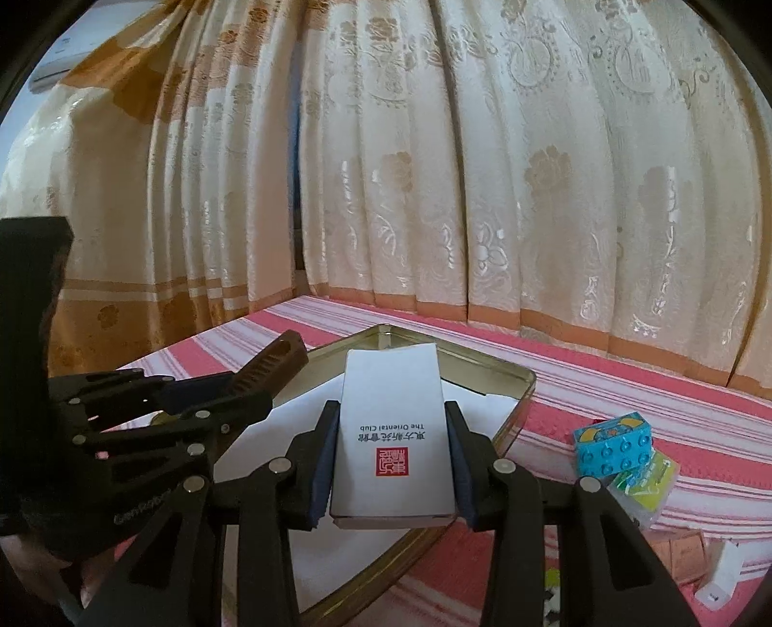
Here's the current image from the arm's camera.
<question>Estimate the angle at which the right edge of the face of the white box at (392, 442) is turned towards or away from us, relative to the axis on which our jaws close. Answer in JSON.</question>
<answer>{"direction": "towards", "degrees": 6}</answer>
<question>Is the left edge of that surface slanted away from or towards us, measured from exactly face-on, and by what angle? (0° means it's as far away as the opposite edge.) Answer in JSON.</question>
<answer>{"direction": "away", "degrees": 5}</answer>
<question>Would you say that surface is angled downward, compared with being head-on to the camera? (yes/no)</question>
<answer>No.</answer>
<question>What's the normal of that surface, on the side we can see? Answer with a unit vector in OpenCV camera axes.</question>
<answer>[-0.10, -0.74, -0.66]</answer>
